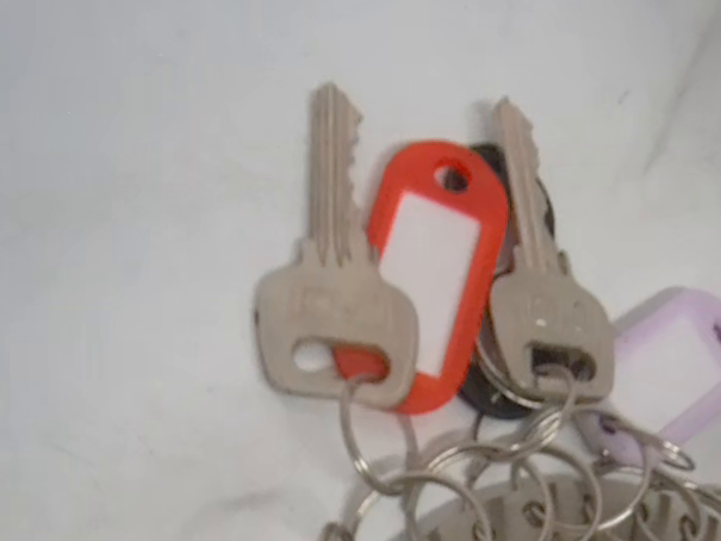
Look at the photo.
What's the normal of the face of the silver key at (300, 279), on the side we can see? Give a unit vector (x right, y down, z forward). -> (0.27, -0.57, -0.77)
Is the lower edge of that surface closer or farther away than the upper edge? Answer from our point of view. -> closer
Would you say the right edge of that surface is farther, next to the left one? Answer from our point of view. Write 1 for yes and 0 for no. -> 1
